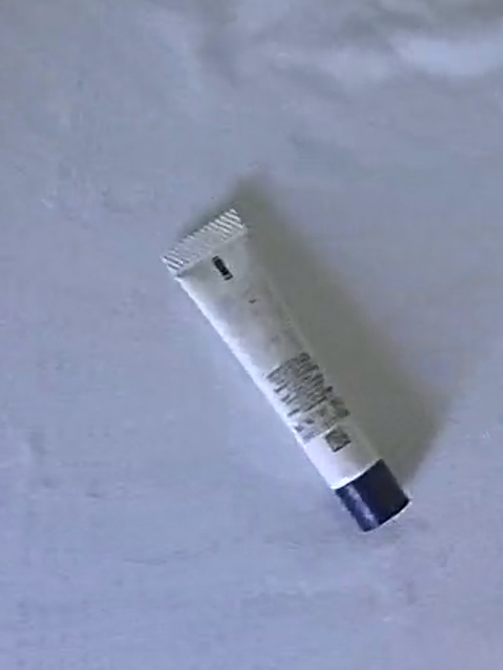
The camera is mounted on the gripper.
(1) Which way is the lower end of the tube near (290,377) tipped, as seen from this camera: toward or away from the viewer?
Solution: toward
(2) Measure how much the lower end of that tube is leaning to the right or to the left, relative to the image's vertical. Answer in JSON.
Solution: {"direction": "right", "degrees": 34}
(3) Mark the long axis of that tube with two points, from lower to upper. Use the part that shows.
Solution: (388,520) and (193,232)
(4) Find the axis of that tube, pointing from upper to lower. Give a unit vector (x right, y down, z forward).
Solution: [0.54, 0.81, -0.22]
